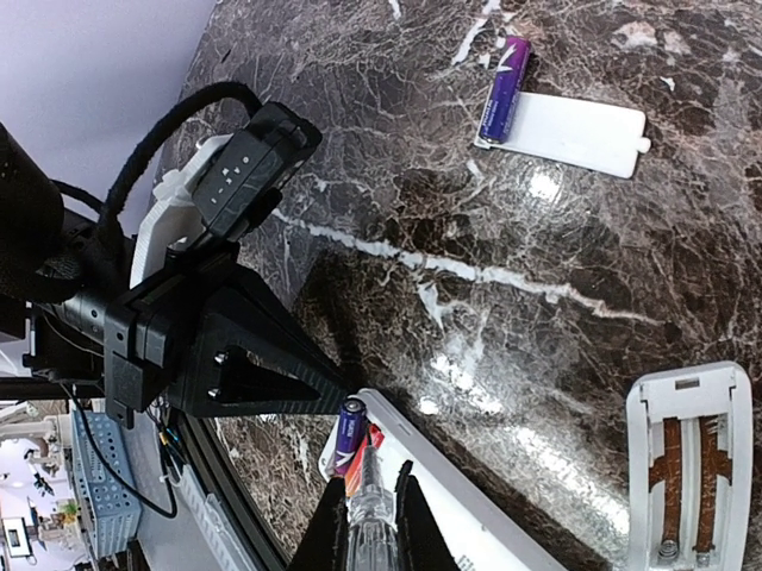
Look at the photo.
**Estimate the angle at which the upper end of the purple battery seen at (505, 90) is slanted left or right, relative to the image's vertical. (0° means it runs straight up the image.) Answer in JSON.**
{"direction": "right", "degrees": 16}

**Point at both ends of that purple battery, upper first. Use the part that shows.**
(520, 37) and (490, 142)

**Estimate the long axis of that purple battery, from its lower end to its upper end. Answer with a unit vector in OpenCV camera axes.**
[0.30, -0.93, -0.23]

